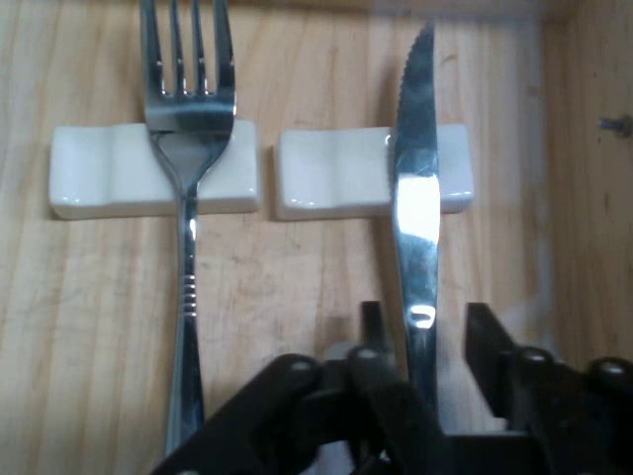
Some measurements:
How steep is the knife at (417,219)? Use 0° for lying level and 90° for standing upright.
4 degrees.
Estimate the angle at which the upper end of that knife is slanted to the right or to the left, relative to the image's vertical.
1 degree to the left.
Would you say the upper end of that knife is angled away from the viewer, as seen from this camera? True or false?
True.
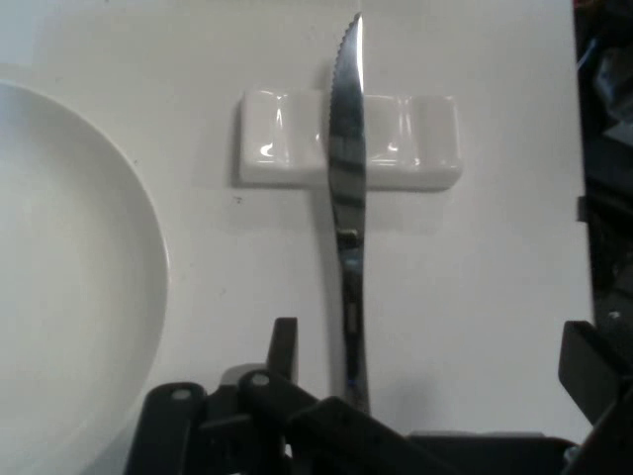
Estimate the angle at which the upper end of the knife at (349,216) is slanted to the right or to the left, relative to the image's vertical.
2 degrees to the left.
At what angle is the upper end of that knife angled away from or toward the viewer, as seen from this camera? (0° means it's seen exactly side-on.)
5 degrees away from the viewer.
